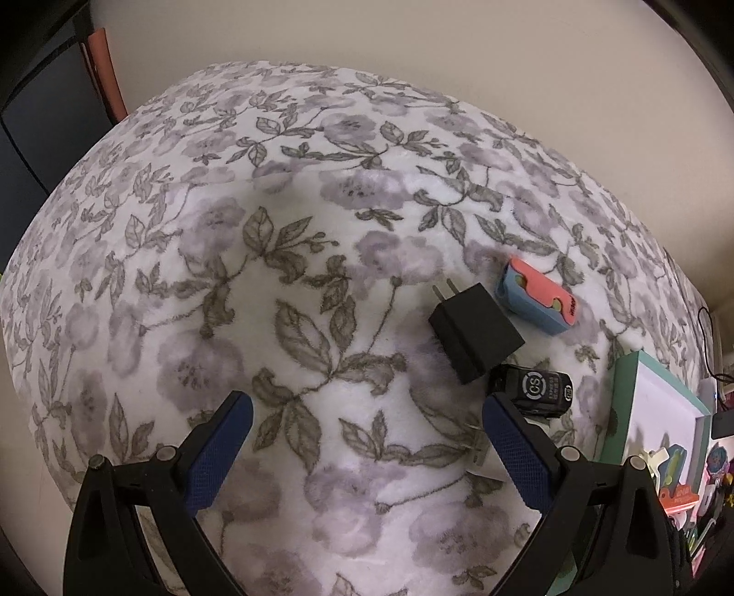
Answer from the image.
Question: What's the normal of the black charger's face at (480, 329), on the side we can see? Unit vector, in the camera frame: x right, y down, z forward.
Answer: (0.04, -0.50, -0.86)

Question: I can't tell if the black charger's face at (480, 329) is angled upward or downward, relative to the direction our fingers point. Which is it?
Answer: up

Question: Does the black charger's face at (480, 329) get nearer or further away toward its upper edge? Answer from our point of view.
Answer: further away

